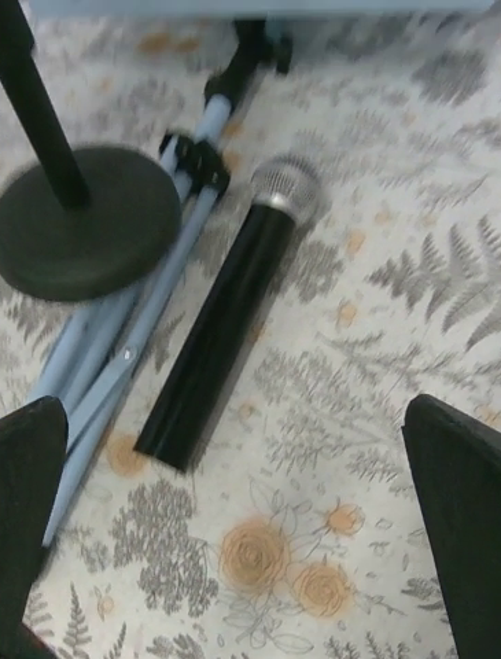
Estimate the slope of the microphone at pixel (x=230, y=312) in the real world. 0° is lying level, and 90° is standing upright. 2 degrees
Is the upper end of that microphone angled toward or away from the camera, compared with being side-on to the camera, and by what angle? away from the camera by 21 degrees
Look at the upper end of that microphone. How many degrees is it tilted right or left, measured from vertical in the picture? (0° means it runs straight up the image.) right by 25 degrees
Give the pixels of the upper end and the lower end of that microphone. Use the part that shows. (x=302, y=160) and (x=159, y=461)
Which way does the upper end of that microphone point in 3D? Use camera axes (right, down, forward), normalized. (0.39, -0.86, 0.33)
